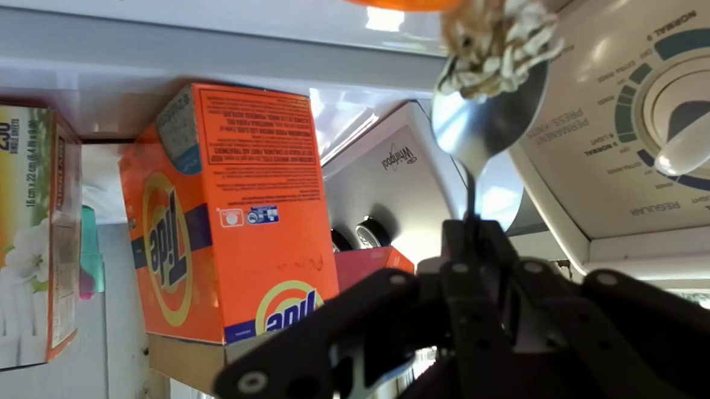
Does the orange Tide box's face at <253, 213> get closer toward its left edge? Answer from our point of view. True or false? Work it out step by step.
Normal (right, down, forward): x=0.61, y=-0.17, z=-0.77
Result: True.
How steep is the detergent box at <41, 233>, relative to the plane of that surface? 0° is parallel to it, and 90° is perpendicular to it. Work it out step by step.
Ends: upper <41, 107>; lower <40, 363>
Axis, lower to upper (right, down, forward): x=-0.08, y=-0.99, z=0.11
Other normal: x=0.61, y=-0.17, z=-0.77
Result: 2 deg.
